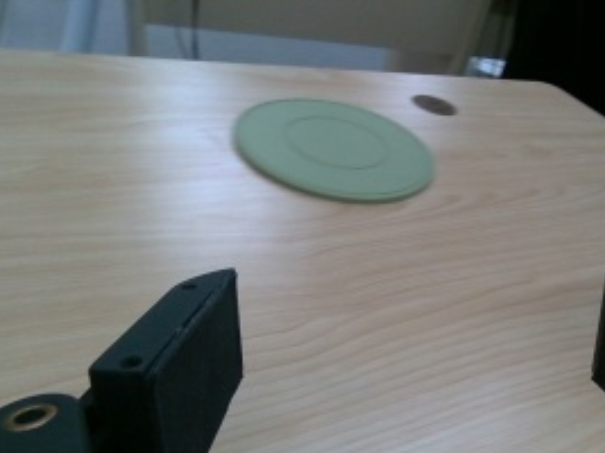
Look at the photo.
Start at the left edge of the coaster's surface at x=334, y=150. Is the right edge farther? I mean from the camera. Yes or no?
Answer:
Yes
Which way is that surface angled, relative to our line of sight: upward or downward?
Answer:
Up
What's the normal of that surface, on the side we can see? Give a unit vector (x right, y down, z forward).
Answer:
(0.14, -0.79, -0.59)
